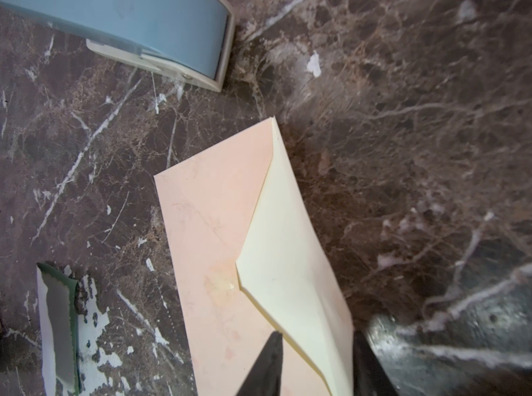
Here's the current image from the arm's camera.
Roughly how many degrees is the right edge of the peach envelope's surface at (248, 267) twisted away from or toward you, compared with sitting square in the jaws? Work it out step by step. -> Normal (right, down, forward): [-0.59, 0.06, -0.80]
Line between the fingertips: [0.98, 0.00, -0.21]
Result: toward me by 24°
